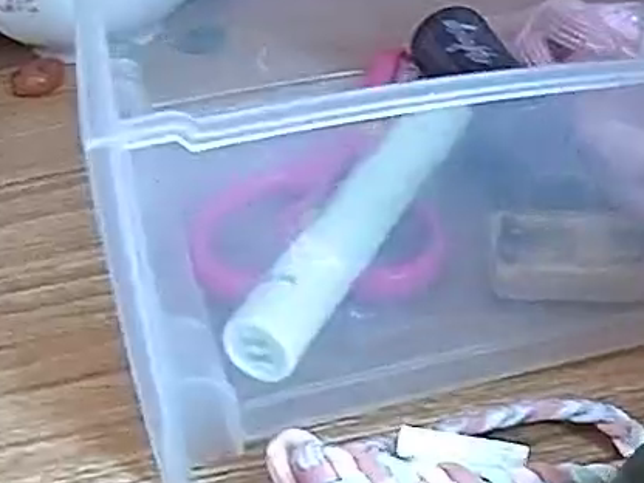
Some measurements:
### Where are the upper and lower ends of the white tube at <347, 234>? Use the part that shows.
<454, 97> and <245, 374>

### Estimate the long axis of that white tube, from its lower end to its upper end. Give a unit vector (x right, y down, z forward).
[0.54, -0.74, -0.39]

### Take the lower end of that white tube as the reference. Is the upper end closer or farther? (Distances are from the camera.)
Closer.

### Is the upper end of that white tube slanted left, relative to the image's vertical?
Nope.

